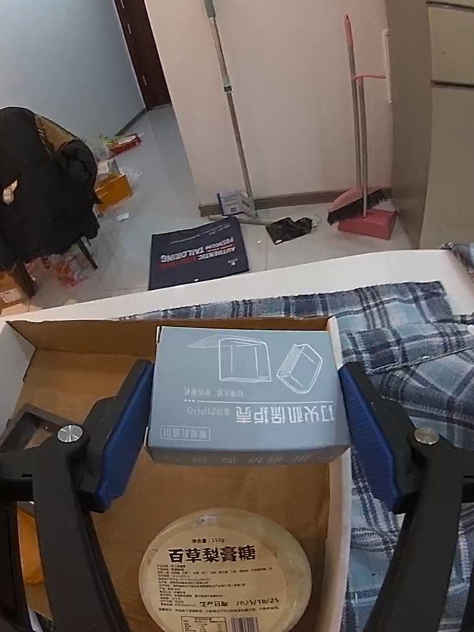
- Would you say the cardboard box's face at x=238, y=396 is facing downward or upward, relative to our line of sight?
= Up.
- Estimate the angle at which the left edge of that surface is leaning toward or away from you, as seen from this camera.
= 8 degrees toward.
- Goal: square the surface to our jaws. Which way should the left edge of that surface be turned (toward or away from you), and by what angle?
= Turn it 8 degrees away from me.
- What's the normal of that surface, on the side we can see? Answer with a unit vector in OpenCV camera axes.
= [0.12, -0.60, -0.79]
